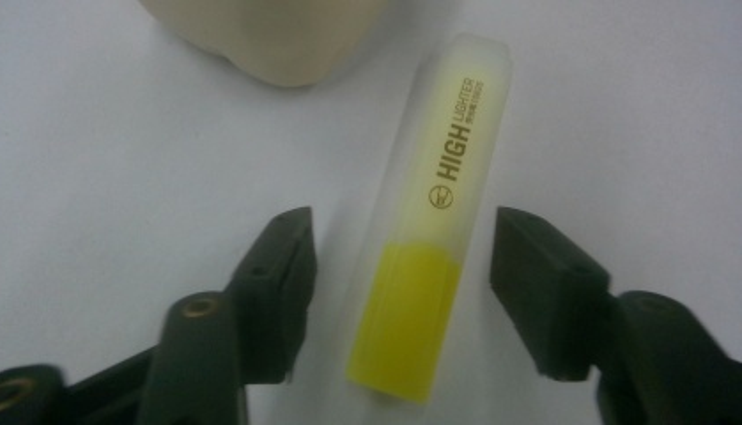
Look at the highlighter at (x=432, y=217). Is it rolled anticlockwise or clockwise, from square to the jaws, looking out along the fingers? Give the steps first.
Ends: upper (x=474, y=35); lower (x=390, y=394)
Axis, lower to upper (right, down, forward): [0.27, -0.91, 0.31]
Fingers: [-0.01, -0.30, 0.95]
Result: clockwise
